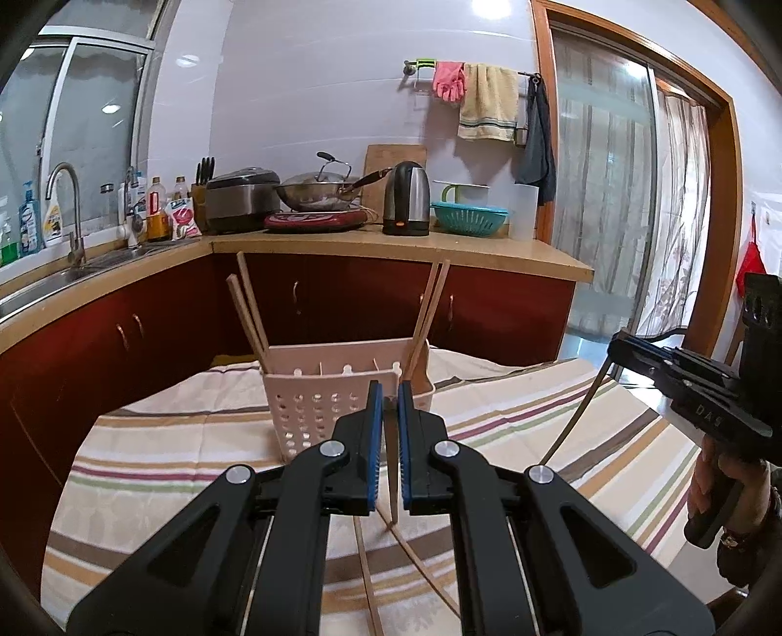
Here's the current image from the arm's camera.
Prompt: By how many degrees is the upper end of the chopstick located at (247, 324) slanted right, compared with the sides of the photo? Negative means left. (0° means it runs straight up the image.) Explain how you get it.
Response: Ends: upper (230, 274); lower (267, 372)
Result: -21

